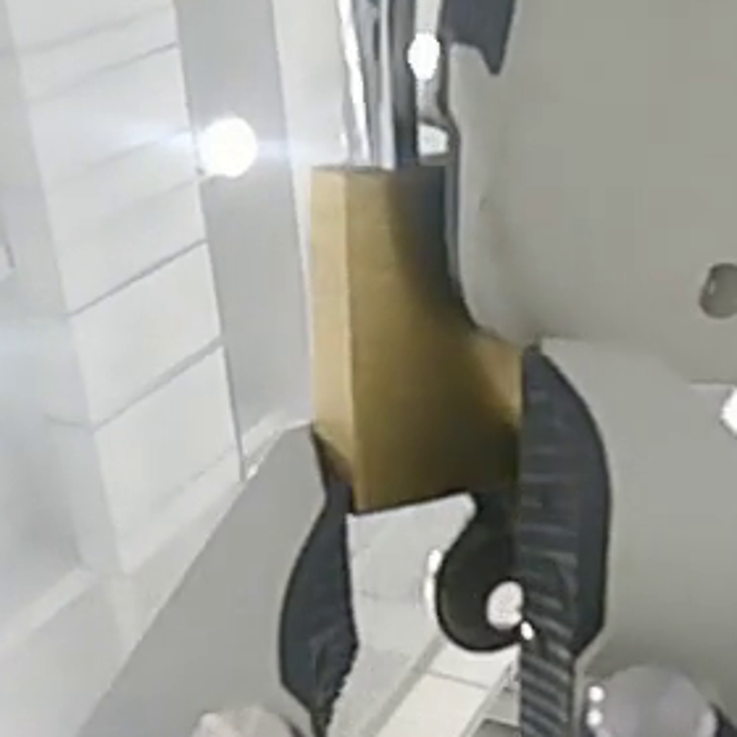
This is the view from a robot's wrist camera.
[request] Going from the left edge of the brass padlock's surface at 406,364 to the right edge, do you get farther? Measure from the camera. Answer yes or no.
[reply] yes
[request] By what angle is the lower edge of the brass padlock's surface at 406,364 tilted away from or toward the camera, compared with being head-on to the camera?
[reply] away by 14 deg
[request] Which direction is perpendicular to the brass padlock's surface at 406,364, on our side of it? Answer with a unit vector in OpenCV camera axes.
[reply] [0.29, 0.24, -0.93]
